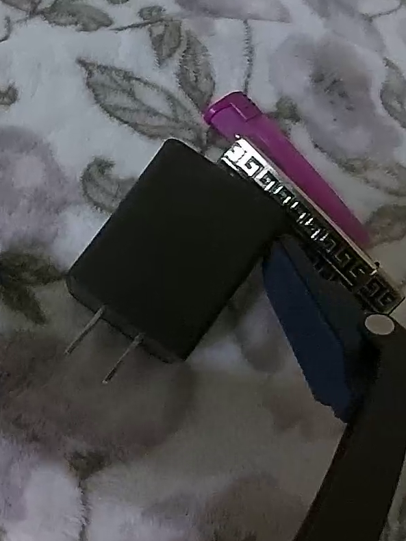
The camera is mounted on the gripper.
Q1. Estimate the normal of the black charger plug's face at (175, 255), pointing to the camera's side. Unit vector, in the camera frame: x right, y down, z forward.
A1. [0.21, -0.19, -0.96]

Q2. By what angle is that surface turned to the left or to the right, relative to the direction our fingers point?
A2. To the right by 3°.

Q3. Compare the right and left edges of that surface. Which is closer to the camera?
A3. The left edge.

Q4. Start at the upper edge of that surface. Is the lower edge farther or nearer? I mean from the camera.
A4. Nearer.

